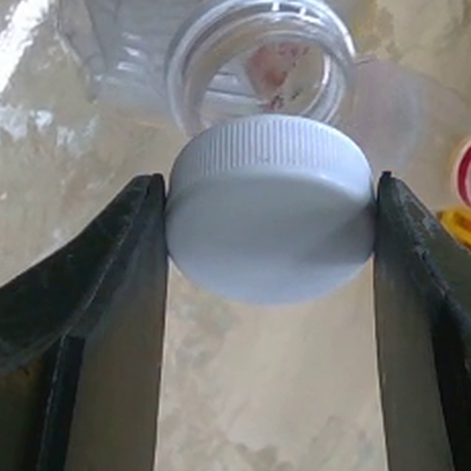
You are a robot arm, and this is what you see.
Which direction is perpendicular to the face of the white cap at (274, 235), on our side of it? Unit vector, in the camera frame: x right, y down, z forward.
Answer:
(-0.02, 0.78, -0.63)
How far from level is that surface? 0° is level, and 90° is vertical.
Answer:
39 degrees
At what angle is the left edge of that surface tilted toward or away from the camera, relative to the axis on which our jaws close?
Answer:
1 degree toward the camera
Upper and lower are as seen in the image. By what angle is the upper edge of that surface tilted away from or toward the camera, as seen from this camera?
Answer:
51 degrees toward the camera
